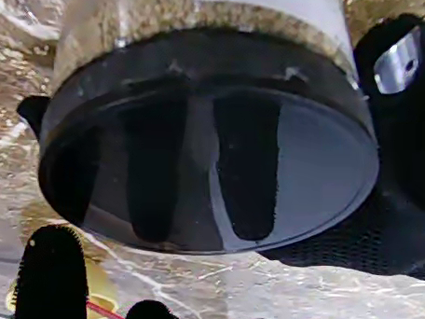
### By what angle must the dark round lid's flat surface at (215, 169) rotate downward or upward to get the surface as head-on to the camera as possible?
turn it 47 degrees up

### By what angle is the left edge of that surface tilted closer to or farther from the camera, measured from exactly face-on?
5 degrees closer

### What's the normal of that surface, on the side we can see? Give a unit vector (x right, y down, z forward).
[0.06, 0.72, -0.69]

